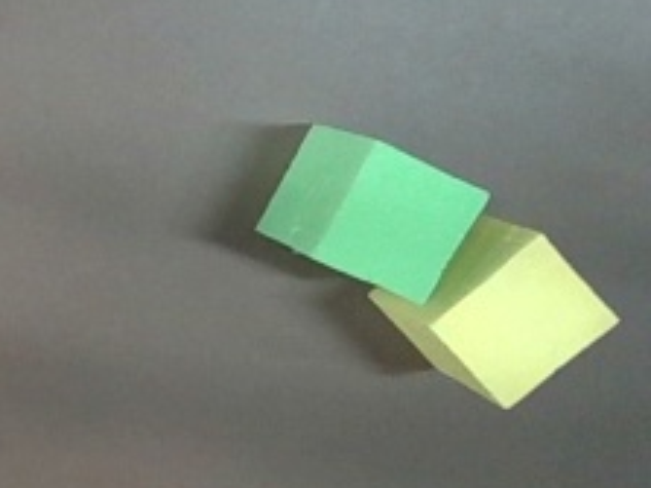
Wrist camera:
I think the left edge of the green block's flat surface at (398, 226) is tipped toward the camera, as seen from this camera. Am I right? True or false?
true
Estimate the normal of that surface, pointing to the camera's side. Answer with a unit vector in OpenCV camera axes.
x=0.41, y=0.22, z=-0.89
